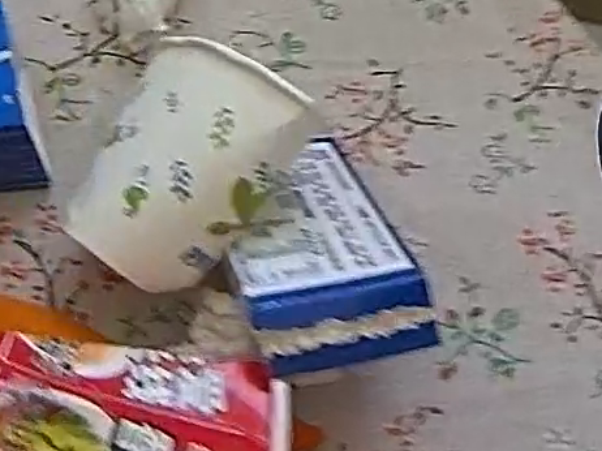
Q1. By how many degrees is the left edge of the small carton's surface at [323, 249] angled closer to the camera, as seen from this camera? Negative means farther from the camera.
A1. 7

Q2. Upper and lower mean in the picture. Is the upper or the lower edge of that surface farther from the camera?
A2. the upper edge

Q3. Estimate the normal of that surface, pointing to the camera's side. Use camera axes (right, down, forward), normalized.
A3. (0.07, -0.78, -0.62)

